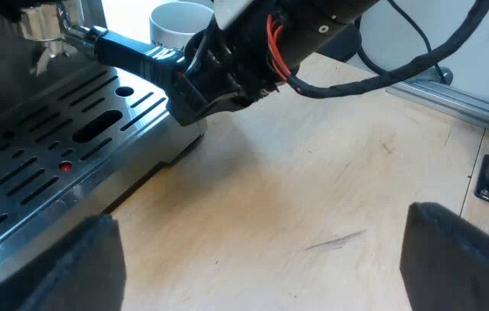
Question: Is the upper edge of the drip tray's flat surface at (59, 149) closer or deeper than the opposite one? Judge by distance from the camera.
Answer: Deeper.

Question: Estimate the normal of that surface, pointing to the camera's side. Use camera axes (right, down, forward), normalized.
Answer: [0.10, -0.72, -0.68]

